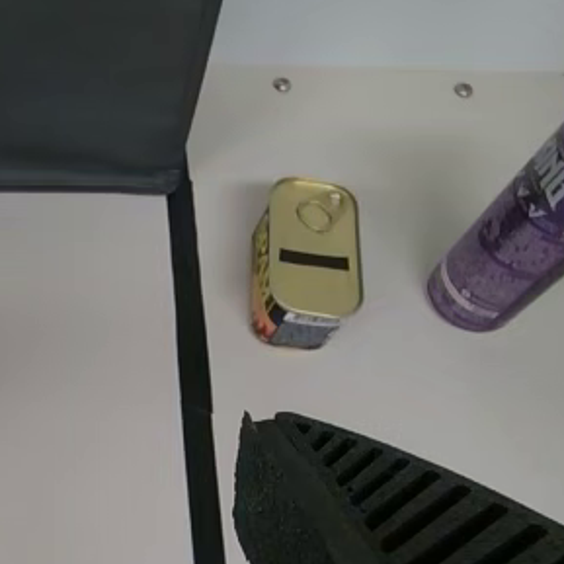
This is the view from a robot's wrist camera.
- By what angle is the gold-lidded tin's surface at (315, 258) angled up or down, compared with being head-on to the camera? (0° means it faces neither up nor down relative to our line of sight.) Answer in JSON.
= {"direction": "up", "degrees": 36}
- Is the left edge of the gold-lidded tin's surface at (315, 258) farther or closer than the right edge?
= Closer
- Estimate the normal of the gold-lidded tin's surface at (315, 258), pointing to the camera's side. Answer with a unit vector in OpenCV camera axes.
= (0.30, -0.54, -0.79)
